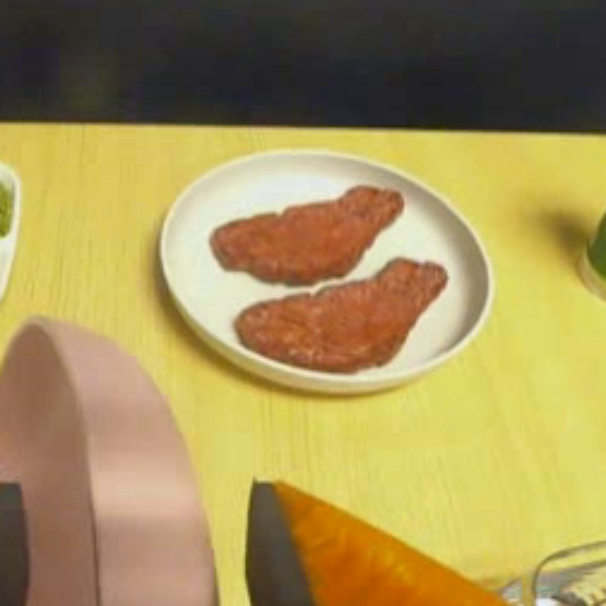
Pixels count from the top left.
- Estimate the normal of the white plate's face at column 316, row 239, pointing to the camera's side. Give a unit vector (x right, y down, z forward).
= x=0.15, y=-0.62, z=-0.77
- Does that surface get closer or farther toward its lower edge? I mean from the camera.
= closer
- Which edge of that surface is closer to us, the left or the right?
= left
